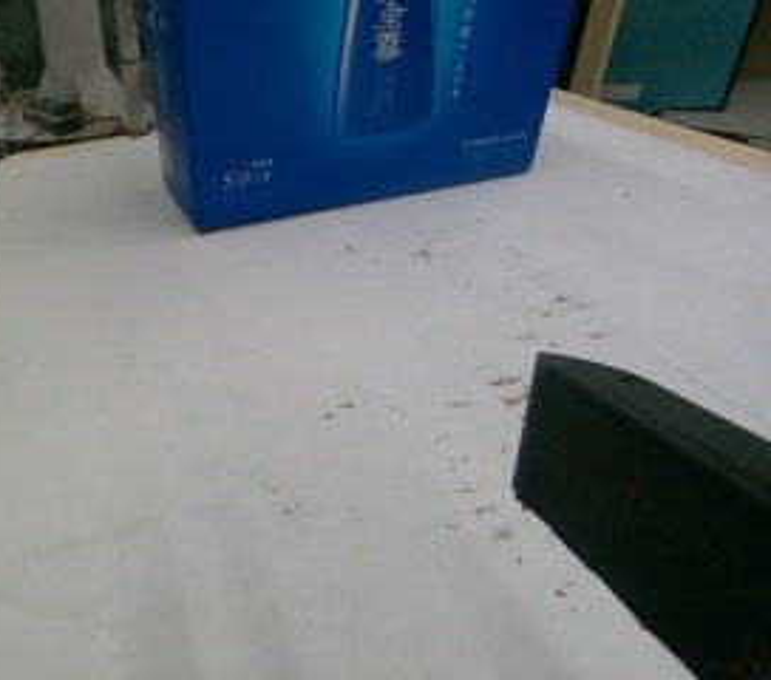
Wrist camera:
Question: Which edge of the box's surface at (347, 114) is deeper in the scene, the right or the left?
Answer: the right edge

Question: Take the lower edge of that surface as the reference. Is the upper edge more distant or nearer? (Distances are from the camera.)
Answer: nearer

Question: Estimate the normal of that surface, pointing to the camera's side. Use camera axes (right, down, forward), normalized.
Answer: (0.47, 0.53, -0.71)

